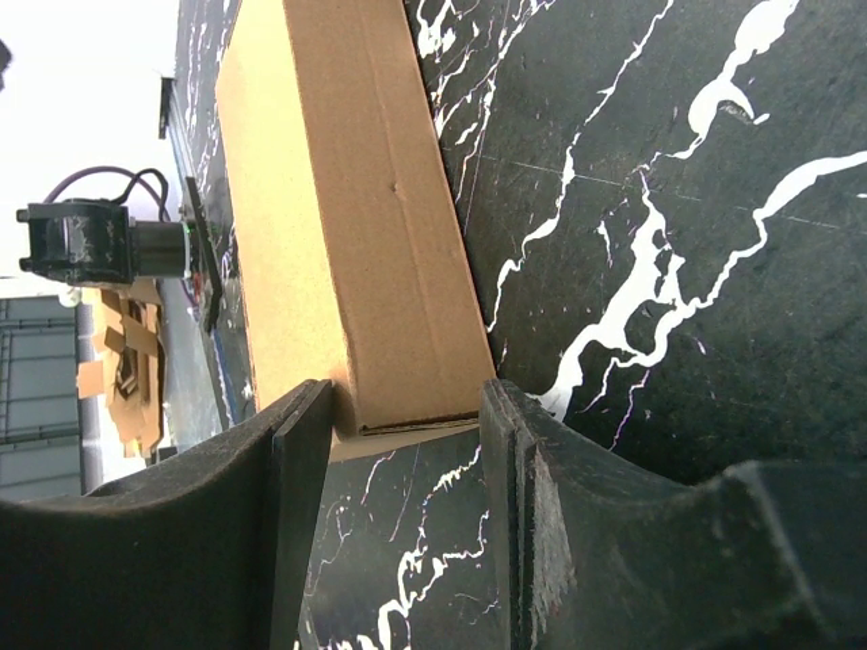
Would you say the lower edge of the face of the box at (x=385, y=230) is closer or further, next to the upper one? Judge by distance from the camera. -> closer
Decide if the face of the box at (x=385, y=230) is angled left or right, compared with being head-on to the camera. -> right
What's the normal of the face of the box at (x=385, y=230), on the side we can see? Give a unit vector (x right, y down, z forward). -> x=0.50, y=-0.33, z=-0.80
